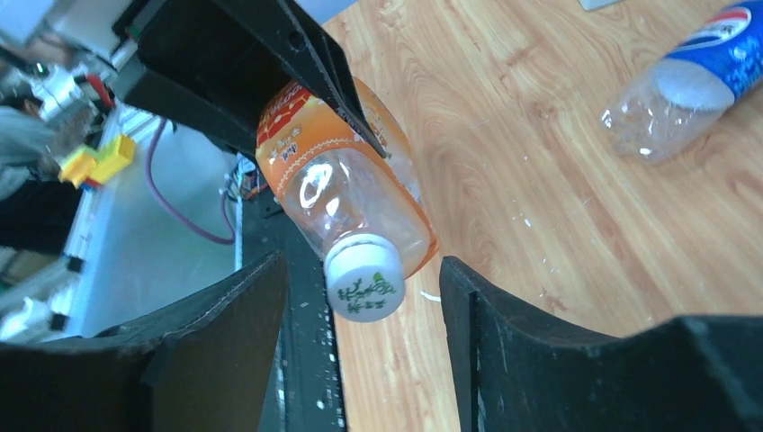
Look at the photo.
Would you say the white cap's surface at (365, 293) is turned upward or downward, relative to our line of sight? Down
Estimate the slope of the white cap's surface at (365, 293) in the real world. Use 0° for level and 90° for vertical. 63°
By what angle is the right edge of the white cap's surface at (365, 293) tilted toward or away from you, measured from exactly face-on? Away by 5°
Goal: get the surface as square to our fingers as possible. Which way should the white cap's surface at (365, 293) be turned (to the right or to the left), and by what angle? Turn it left by 6°
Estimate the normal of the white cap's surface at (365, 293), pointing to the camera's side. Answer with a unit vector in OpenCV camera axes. x=0.10, y=0.45, z=-0.89
